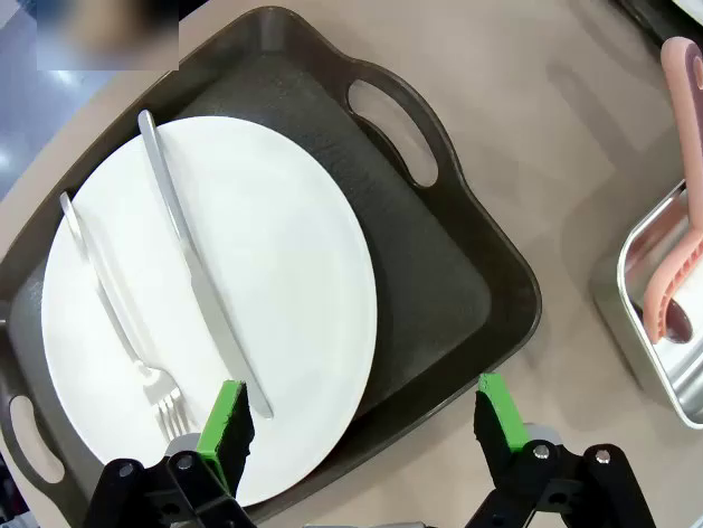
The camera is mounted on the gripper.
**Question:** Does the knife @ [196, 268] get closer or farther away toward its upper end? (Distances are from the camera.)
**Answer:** farther away

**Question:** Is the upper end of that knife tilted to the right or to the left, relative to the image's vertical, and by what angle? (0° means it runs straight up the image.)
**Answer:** left by 22 deg

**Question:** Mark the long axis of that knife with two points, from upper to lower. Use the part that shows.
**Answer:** [142, 110] and [265, 420]

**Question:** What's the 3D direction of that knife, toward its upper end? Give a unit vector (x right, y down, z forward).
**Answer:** [-0.43, -0.90, 0.09]

